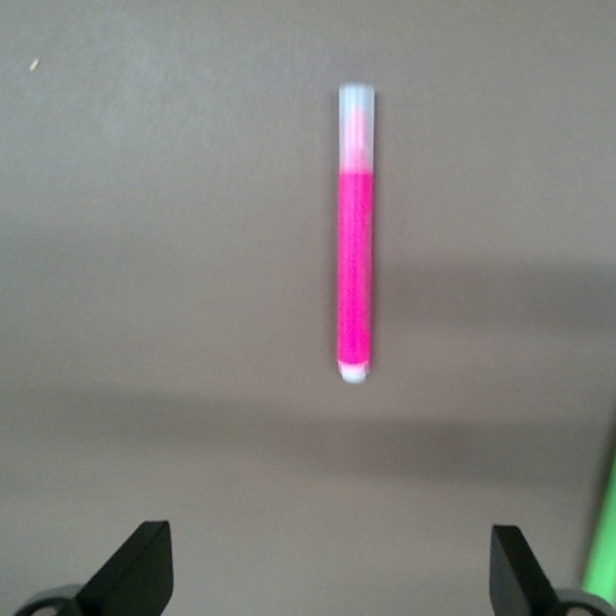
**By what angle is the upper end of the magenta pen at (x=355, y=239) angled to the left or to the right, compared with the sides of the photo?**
0 degrees

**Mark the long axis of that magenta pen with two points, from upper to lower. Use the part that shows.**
(x=356, y=83) and (x=354, y=382)

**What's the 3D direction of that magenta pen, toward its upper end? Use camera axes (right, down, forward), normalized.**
(-0.01, -0.98, -0.19)

